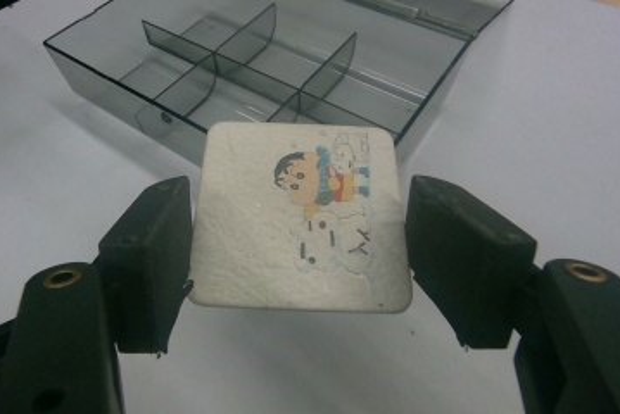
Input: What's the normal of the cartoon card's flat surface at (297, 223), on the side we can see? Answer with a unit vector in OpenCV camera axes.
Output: (0.08, -0.39, -0.92)
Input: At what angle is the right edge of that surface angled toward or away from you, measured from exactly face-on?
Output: 3 degrees away from me.
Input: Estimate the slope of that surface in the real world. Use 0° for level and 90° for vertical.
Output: 9 degrees.
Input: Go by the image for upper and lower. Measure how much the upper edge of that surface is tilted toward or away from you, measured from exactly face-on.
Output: 21 degrees away from me.
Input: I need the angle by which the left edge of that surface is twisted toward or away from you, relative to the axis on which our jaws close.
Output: 1 degree away from me.
